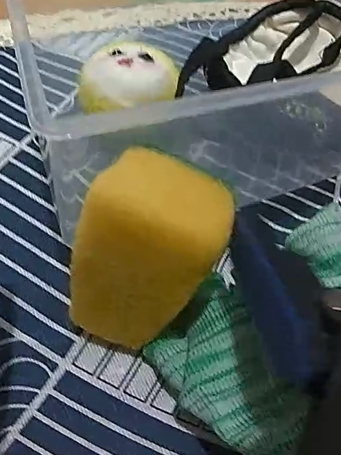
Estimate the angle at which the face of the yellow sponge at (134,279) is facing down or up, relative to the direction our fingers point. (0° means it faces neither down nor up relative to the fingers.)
down by 12°

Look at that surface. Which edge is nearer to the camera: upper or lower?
the upper edge

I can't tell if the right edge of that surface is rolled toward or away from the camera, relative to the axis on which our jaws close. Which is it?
toward the camera

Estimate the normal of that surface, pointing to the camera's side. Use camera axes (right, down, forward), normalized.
x=-0.16, y=0.67, z=-0.72

